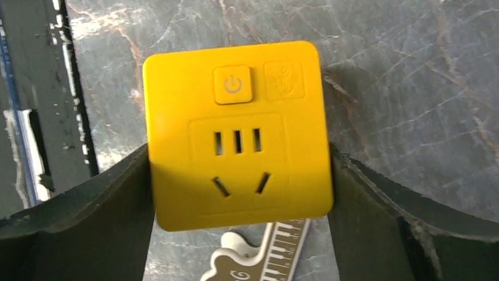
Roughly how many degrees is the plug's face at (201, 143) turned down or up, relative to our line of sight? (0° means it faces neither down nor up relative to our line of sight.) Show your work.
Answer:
Normal (right, down, forward): [0.00, 0.07, -1.00]
Result: 4 deg down
